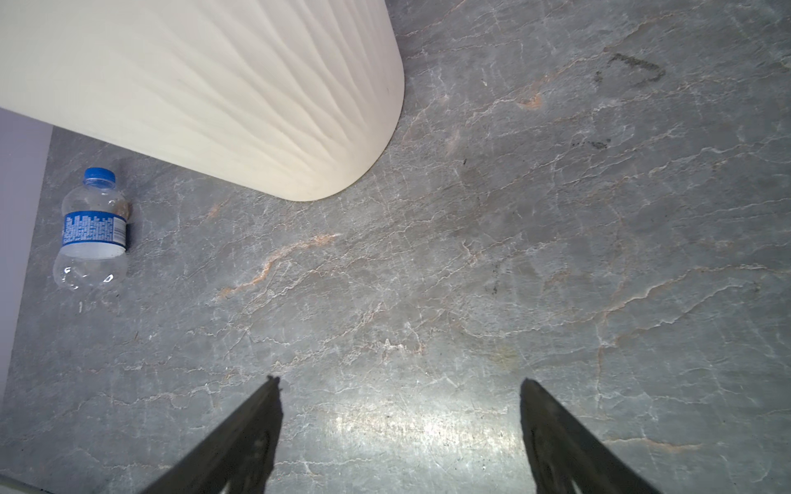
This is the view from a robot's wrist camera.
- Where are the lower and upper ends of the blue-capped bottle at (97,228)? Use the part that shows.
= (93,290) and (102,167)
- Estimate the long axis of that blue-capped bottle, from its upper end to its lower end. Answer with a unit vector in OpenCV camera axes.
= [0.29, 0.91, -0.31]
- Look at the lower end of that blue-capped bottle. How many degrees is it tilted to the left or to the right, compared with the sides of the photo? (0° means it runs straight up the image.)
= to the left by 4 deg
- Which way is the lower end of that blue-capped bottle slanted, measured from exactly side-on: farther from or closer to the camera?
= closer to the camera
